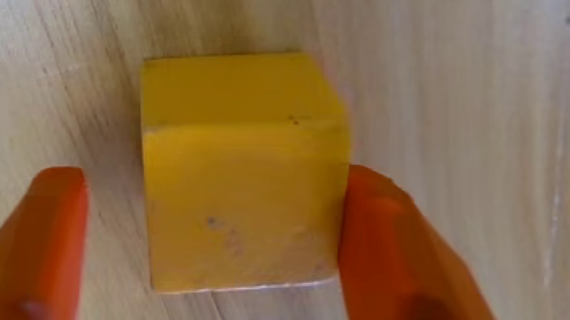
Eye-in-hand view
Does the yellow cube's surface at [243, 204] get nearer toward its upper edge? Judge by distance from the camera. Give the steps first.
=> Normal (right, down, forward): x=0.20, y=0.48, z=-0.85
Result: yes
